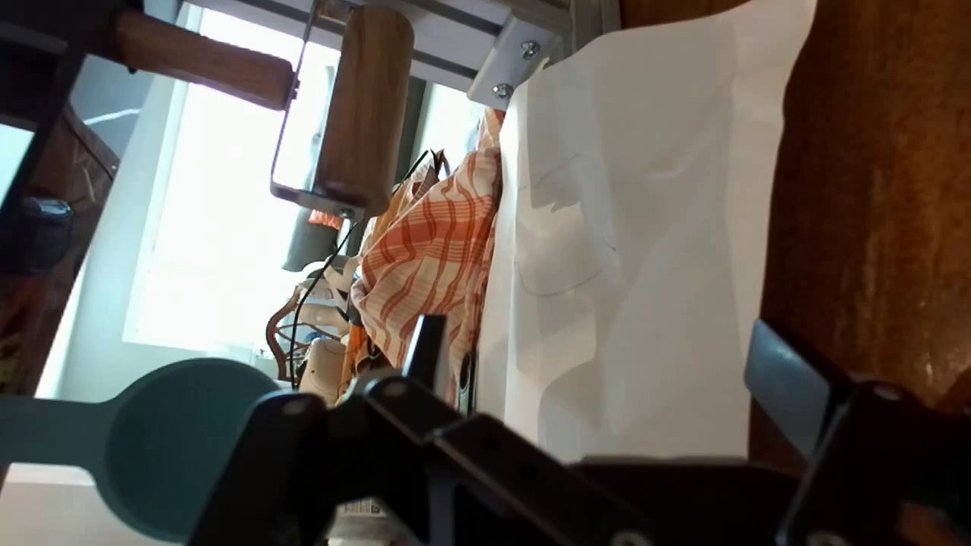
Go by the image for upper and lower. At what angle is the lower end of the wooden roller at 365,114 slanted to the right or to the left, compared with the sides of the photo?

left by 8 deg

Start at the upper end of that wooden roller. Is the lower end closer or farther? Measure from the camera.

closer

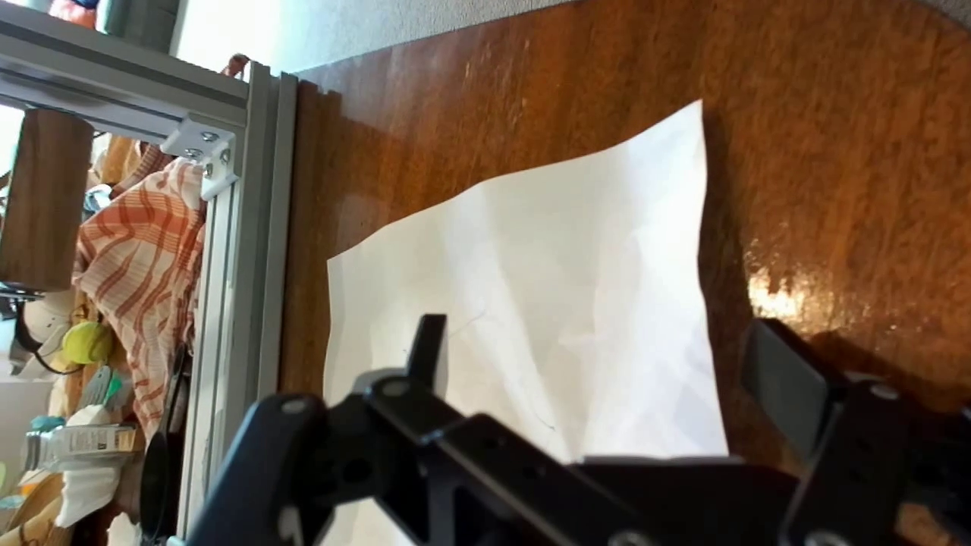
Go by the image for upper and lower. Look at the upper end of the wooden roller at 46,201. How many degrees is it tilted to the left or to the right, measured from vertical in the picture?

right by 10 deg

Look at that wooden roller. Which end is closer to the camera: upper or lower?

lower

